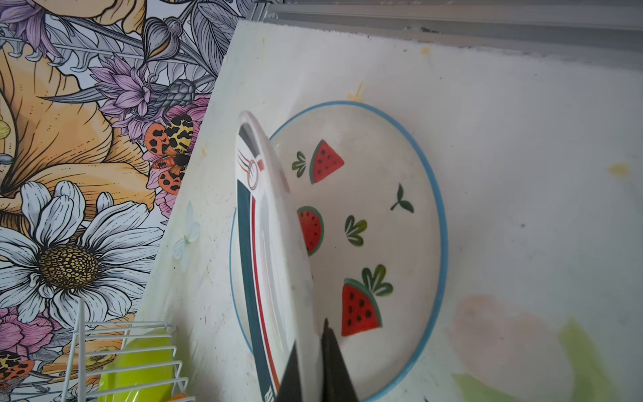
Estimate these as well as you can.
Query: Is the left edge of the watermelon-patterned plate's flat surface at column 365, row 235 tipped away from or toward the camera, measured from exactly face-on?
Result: away from the camera
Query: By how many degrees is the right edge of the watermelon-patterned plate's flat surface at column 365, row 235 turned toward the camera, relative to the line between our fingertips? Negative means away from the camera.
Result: 40
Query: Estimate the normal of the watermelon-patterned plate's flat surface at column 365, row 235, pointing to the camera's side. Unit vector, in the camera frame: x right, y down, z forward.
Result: [-0.61, -0.19, -0.77]
